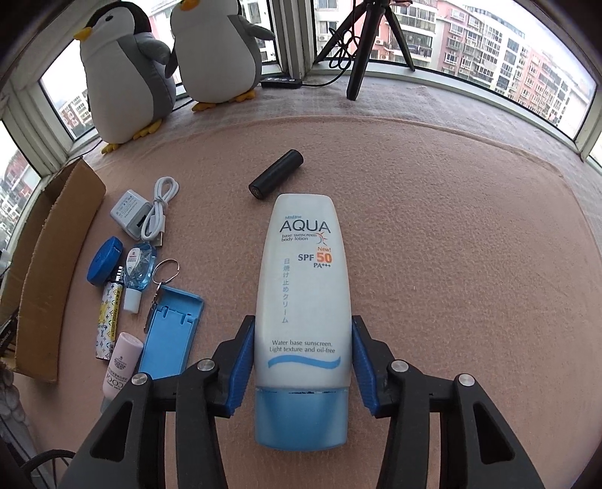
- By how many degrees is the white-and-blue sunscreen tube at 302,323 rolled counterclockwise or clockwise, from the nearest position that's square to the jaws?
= 2 deg clockwise
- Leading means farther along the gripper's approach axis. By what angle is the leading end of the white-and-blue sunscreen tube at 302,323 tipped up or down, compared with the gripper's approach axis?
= 49 deg up
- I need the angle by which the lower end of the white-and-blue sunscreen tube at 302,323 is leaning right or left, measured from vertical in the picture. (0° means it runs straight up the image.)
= 2 deg left
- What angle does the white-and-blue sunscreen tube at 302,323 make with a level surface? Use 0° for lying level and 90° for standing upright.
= 0 deg
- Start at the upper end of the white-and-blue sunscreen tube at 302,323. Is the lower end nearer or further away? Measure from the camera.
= nearer
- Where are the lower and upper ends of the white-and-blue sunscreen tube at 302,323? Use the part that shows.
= 298,450 and 306,194
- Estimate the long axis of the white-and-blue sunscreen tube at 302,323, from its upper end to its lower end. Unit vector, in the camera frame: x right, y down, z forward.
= [-0.04, 0.87, -0.50]
